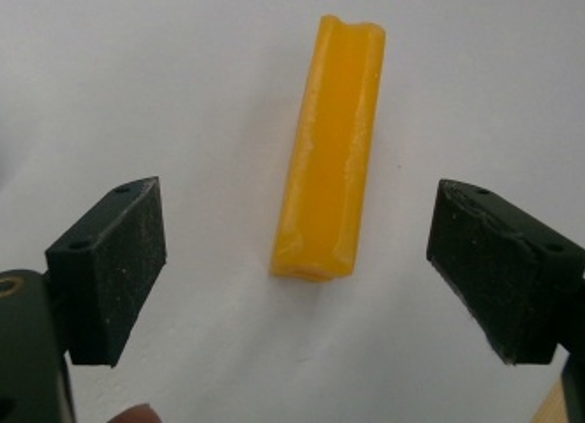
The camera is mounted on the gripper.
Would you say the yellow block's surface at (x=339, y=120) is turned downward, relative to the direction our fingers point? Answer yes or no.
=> no
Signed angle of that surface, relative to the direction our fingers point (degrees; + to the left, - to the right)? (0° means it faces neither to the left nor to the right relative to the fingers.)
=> -2
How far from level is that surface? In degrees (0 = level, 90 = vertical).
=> 2°
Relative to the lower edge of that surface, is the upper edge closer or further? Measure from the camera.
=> further
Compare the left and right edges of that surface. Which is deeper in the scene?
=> the right edge
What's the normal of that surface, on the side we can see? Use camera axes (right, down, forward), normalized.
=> x=0.08, y=-0.27, z=-0.96
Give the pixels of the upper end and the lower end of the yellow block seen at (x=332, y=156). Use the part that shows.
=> (x=354, y=19) and (x=311, y=281)
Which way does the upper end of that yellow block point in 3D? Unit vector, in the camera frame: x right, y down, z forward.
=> x=0.18, y=-0.95, z=0.26
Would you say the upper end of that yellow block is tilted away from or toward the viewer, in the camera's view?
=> away from the viewer
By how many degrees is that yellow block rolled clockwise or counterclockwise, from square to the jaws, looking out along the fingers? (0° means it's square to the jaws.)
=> 13° clockwise
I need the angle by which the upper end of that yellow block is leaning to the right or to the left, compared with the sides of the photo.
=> 9° to the right
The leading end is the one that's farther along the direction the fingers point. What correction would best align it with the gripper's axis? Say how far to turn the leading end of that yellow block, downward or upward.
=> turn it 57° downward
